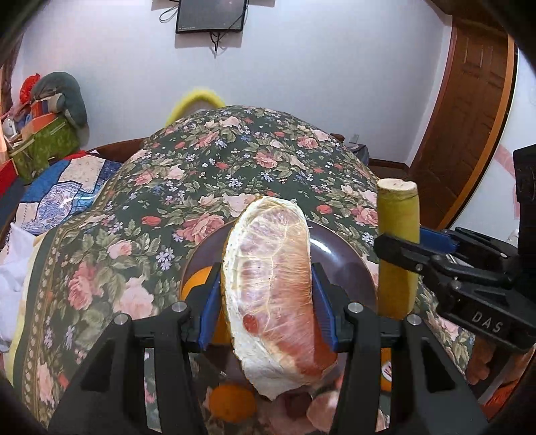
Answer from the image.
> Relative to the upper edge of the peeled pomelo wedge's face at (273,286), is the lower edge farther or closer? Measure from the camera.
Closer
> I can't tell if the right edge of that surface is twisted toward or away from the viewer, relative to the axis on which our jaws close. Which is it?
Away
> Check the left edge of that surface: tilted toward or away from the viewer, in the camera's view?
Toward
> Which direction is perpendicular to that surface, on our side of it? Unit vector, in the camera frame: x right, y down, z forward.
(0.20, -0.53, -0.83)
